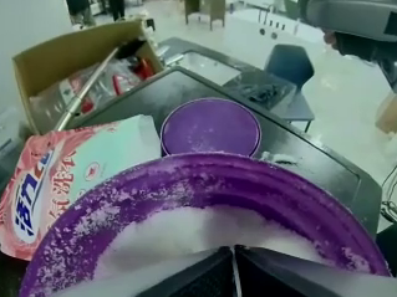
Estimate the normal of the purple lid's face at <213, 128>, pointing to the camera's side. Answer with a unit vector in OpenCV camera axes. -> [-0.09, -0.54, -0.84]
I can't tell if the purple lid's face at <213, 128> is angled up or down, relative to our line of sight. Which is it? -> Up
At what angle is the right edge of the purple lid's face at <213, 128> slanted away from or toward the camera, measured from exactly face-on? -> 1 deg toward
